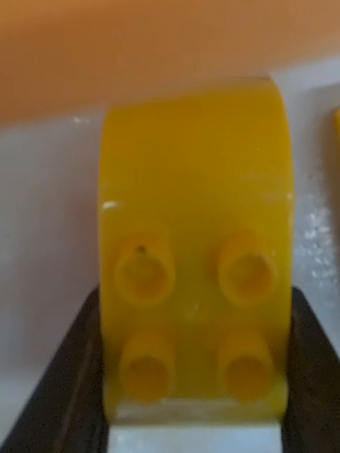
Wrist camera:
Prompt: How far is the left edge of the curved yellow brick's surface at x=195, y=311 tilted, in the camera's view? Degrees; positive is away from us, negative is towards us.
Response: 0

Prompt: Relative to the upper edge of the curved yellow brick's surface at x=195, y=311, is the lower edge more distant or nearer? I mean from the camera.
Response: More distant

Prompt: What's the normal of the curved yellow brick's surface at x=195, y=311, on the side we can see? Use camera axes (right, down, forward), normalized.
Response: (-0.05, 0.36, -0.93)

